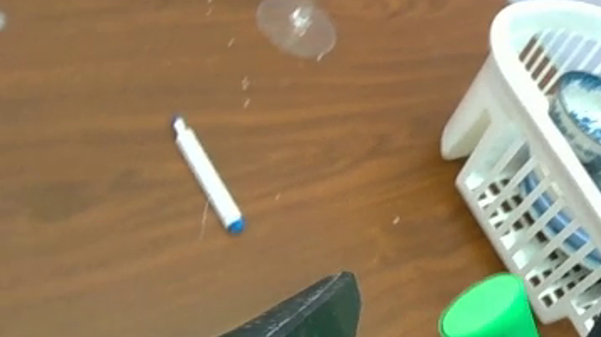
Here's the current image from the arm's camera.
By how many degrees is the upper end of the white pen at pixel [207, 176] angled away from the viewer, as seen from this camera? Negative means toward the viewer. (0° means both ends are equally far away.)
27
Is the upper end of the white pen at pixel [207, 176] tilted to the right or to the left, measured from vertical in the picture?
To the left.
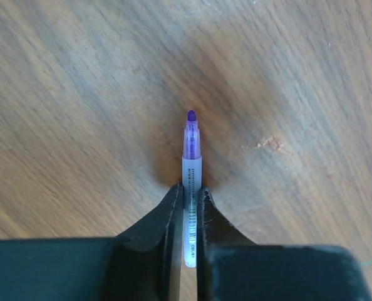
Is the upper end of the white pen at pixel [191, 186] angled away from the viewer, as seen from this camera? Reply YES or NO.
NO
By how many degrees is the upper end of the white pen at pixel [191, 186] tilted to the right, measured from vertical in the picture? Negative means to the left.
2
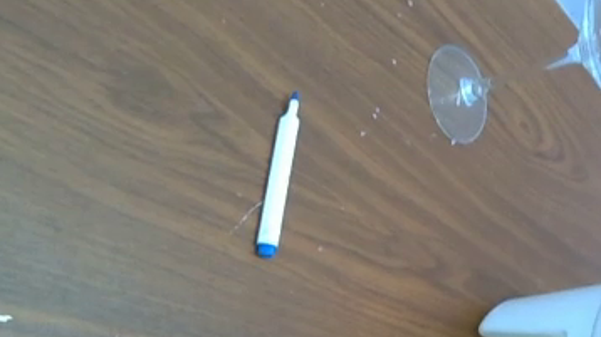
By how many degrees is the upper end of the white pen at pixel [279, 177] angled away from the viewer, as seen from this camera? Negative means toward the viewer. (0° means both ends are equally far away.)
23
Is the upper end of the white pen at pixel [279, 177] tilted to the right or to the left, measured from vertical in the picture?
To the right.
